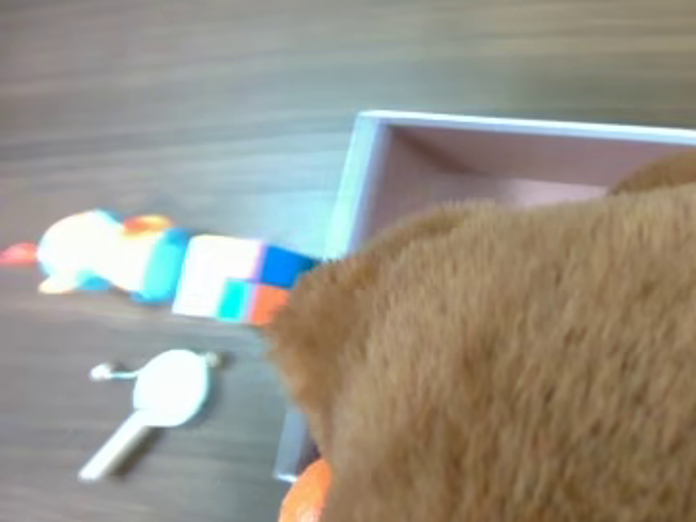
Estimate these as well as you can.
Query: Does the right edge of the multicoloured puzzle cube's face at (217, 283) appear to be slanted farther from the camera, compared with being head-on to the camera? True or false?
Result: false
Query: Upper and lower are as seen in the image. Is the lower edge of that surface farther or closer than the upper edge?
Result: closer
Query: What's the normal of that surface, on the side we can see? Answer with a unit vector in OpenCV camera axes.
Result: [-0.57, -0.22, -0.79]
